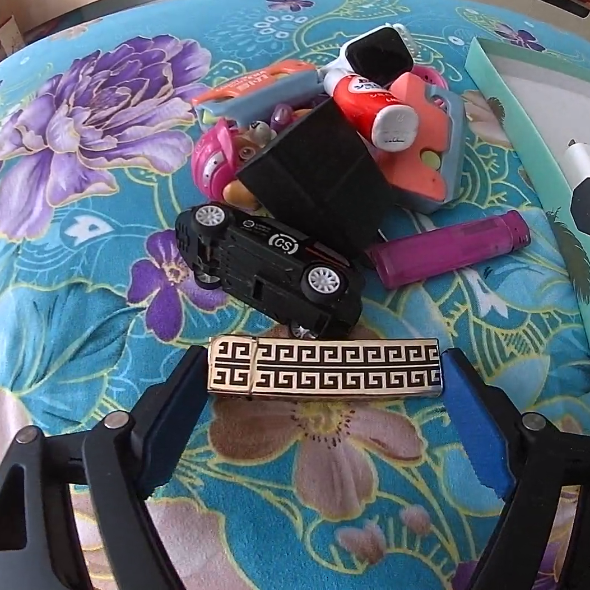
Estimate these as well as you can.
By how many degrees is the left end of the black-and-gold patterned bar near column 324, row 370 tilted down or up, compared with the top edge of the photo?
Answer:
0 degrees
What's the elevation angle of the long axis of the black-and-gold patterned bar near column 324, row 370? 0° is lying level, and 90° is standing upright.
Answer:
0 degrees
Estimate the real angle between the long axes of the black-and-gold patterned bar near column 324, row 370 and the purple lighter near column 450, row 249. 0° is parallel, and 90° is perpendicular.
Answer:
17 degrees
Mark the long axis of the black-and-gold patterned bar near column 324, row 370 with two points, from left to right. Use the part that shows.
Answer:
column 207, row 365 and column 442, row 366
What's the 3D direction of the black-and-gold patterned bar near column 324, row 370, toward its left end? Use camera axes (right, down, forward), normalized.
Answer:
[-1.00, -0.03, 0.01]
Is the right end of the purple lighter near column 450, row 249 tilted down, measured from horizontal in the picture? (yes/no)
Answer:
No
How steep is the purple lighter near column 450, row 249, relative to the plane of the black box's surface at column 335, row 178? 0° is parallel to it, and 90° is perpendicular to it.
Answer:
30 degrees
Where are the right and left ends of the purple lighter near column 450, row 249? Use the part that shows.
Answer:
column 528, row 227 and column 372, row 271
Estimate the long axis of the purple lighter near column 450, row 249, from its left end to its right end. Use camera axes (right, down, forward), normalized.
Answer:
[0.97, -0.25, 0.07]
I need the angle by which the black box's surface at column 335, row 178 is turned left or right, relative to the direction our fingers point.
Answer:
42 degrees right
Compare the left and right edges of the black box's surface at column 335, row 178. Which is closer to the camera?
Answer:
The left edge
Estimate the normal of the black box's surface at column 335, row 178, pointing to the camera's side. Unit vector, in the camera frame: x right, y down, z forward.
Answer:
[0.59, 0.03, -0.81]
